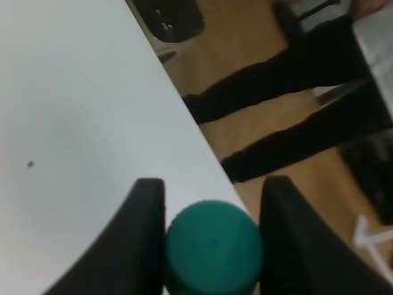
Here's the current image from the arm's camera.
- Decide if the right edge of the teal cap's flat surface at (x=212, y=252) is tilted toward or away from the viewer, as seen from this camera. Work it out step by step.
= Normal (right, down, forward): x=0.13, y=-0.67, z=-0.73
Result: Away
